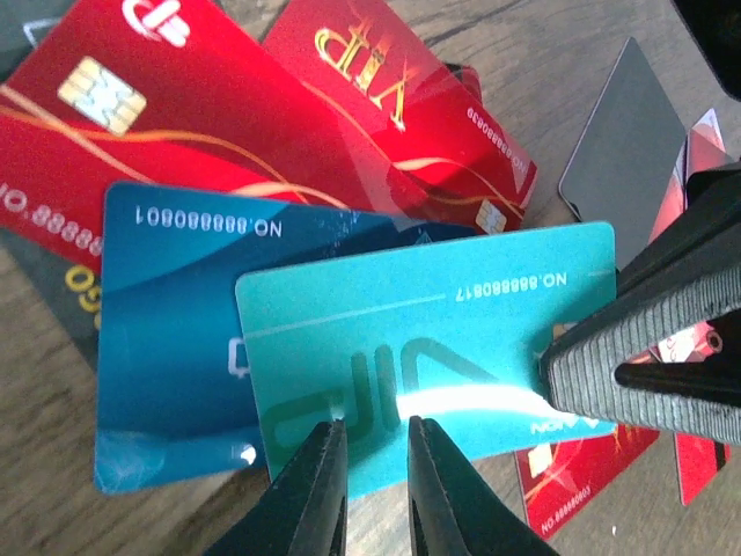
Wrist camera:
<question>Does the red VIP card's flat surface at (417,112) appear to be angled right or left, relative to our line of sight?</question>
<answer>right</answer>
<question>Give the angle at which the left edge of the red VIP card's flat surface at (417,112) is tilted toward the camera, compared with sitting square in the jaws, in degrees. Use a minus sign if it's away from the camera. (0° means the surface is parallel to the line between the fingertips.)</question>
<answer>34</answer>
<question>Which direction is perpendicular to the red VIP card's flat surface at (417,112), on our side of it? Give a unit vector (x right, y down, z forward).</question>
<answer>[0.55, -0.05, -0.83]</answer>
